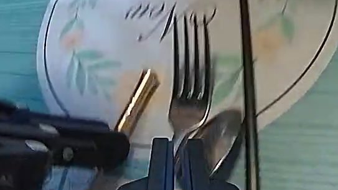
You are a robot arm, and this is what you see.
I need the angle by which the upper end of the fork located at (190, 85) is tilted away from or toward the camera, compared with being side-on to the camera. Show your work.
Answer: Ends: upper (197, 15); lower (183, 156)
Axis, lower to upper (right, down, forward): (0.11, -0.88, 0.46)
Result: Away from the camera by 30°
